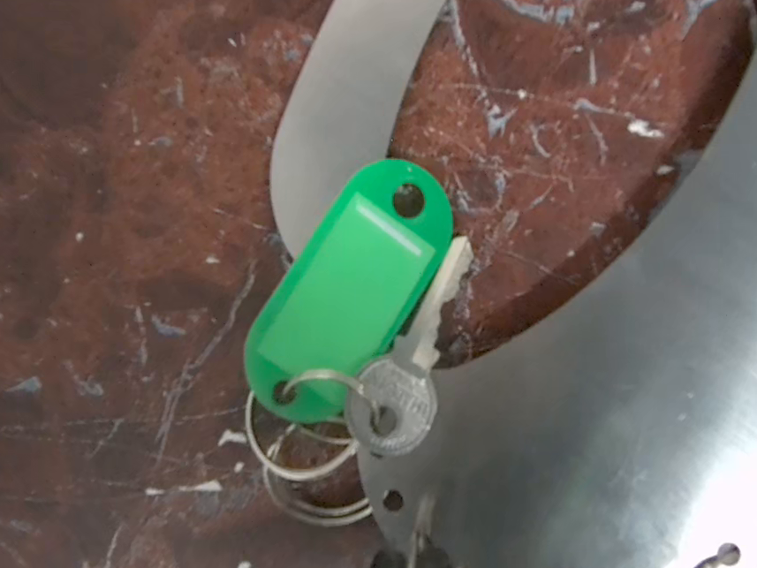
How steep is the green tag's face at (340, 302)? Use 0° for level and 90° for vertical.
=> 6°.
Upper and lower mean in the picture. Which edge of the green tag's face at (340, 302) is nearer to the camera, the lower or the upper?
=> Upper.
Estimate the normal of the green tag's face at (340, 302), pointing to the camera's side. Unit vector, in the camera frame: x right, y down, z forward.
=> [-0.02, 0.13, -0.99]
